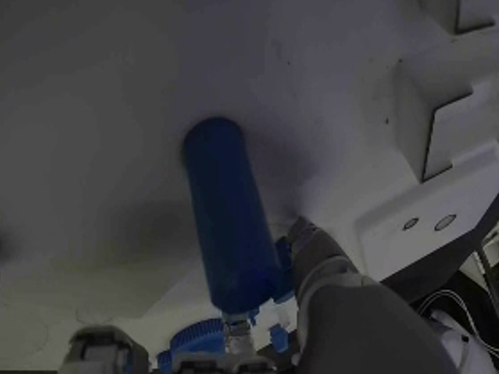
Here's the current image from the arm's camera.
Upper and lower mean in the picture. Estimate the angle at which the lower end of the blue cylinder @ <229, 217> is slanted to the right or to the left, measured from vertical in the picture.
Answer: 14 degrees to the right.
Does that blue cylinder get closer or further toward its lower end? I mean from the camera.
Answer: Closer.
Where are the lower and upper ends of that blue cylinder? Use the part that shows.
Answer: <253, 309> and <205, 120>
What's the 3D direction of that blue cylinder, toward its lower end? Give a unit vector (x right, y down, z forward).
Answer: x=0.28, y=0.75, z=-0.60
